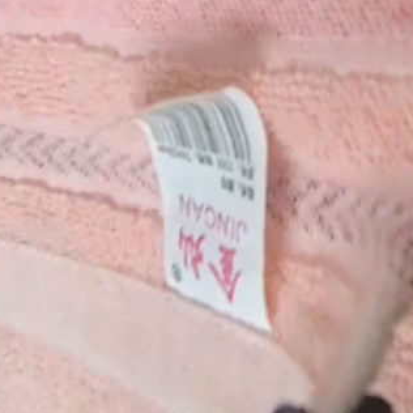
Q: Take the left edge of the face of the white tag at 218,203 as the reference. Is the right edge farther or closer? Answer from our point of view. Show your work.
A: Normal (right, down, forward): x=-0.54, y=0.44, z=-0.72
Result: closer
